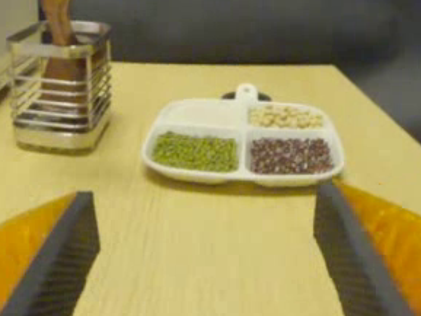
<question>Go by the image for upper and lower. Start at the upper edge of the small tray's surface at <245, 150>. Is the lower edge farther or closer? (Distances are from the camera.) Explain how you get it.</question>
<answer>Normal (right, down, forward): x=0.03, y=-0.85, z=-0.53
Result: Closer.</answer>
